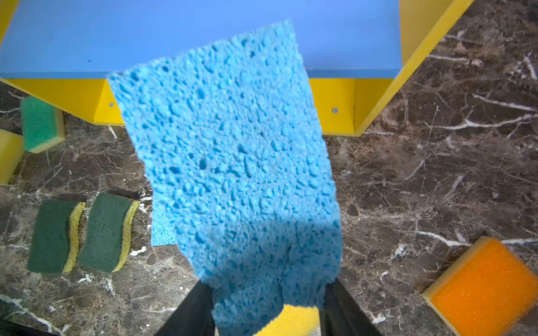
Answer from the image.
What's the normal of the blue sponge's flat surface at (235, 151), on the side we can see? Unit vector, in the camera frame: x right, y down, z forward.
[0.23, 0.08, -0.97]
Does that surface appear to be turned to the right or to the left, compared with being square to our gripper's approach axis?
Right.
